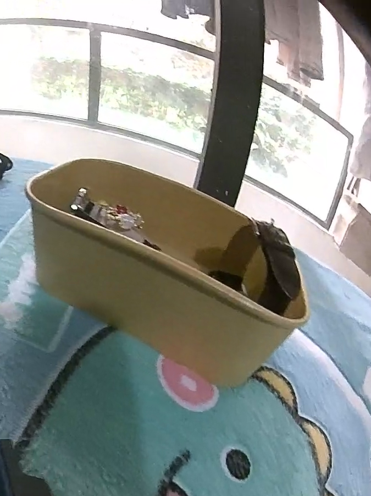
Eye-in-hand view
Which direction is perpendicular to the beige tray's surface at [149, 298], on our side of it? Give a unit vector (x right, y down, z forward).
(-0.22, 0.47, -0.86)

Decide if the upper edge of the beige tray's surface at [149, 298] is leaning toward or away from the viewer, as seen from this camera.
toward

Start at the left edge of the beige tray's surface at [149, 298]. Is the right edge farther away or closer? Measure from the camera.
closer

